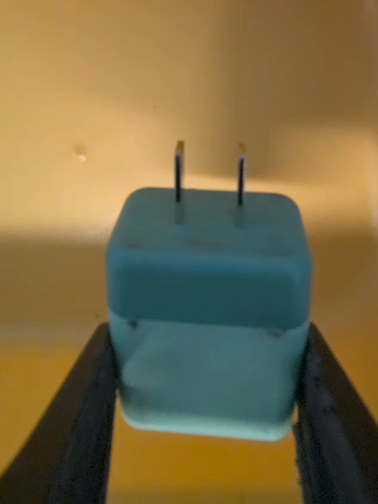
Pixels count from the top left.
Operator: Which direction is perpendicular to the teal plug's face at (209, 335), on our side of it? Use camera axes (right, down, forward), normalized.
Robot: (-0.11, 0.46, -0.88)
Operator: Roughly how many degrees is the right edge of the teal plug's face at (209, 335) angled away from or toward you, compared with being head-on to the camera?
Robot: toward by 5°
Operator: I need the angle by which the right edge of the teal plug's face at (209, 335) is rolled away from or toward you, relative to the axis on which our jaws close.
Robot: toward by 6°
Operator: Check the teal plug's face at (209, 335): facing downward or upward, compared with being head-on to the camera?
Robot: down
